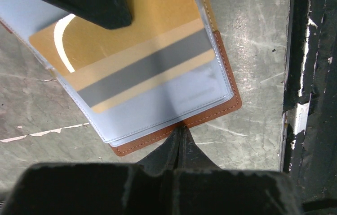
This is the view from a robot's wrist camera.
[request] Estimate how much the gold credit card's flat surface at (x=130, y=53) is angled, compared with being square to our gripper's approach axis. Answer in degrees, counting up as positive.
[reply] 20
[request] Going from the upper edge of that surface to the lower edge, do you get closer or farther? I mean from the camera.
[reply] farther
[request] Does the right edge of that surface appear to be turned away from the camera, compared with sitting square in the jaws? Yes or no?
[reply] yes
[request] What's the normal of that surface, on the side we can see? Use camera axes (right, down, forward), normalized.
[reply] [0.05, 0.50, -0.86]
